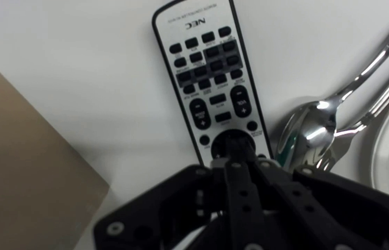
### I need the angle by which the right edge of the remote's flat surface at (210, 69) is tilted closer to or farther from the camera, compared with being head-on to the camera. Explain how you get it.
Normal (right, down, forward): (0.00, 0.26, -0.97)
Result: farther by 4 degrees

